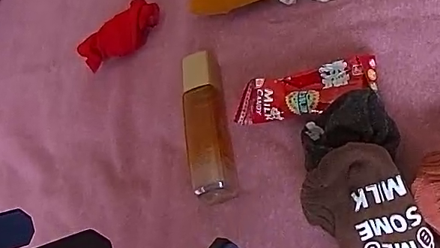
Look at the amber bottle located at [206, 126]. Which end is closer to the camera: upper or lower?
Lower.
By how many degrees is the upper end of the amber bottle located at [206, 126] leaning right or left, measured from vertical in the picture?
6 deg left.
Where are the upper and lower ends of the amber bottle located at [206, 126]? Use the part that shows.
[199, 50] and [215, 201]
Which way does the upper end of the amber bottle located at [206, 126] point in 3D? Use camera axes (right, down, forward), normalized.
[-0.11, -0.87, 0.49]
